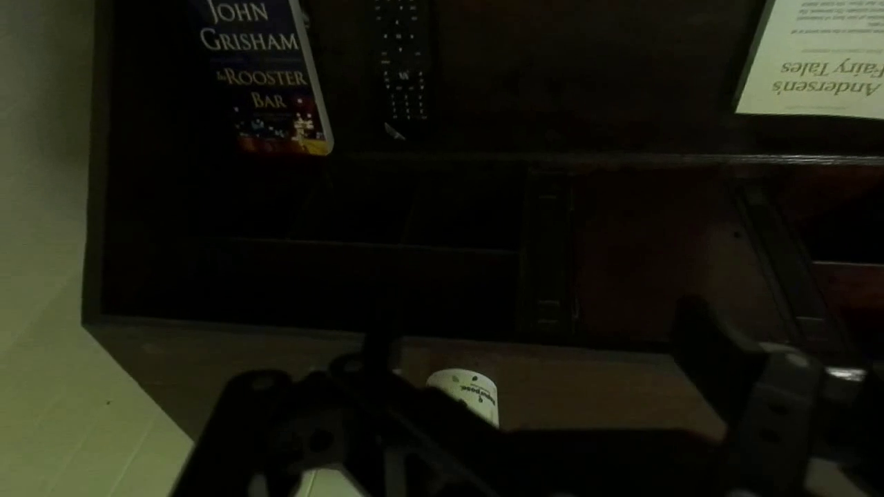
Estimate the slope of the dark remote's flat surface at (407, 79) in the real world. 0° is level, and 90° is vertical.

6°

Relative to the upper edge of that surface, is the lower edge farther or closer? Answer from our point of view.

Farther

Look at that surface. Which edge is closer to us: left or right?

The right edge

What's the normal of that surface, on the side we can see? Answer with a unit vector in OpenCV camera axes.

(-0.15, 0.71, -0.69)

